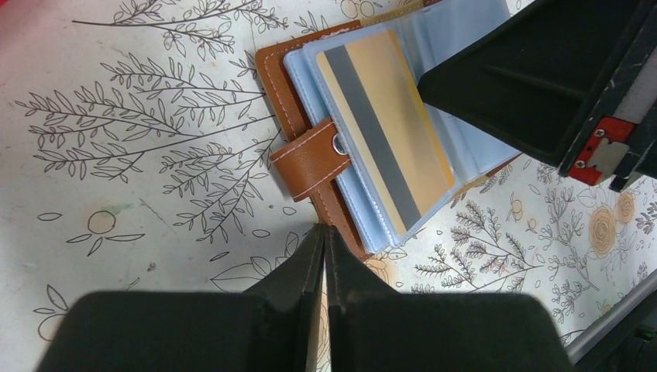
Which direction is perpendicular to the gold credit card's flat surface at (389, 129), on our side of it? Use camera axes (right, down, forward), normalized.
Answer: (0.54, -0.10, -0.84)
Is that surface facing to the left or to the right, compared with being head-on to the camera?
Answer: Right.
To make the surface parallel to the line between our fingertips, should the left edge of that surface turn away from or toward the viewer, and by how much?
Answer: Turn it away from the viewer by 33 deg.
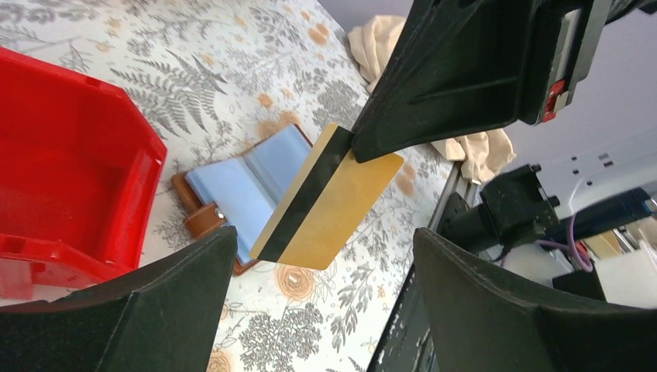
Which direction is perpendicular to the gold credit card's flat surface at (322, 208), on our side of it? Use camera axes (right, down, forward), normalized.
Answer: (0.32, 0.50, -0.80)
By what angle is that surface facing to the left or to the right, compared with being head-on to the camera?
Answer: Right by 22 deg.
